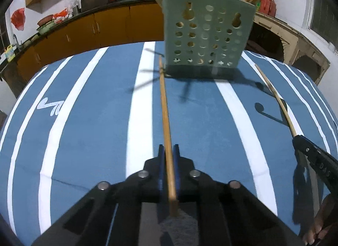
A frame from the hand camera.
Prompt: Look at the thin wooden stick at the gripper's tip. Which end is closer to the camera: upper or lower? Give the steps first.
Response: Ends: lower (x=174, y=216); upper (x=160, y=55)
Axis, upper to lower (right, down, forward): [0.08, 0.77, -0.63]
Result: lower

